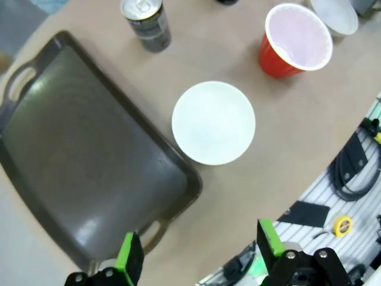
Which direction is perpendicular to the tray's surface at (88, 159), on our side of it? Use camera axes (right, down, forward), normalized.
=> x=0.00, y=0.01, z=-1.00
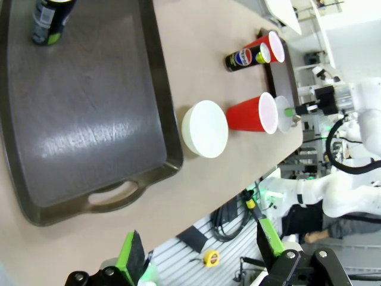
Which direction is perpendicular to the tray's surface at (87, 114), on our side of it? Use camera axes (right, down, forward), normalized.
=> x=0.70, y=-0.05, z=-0.71
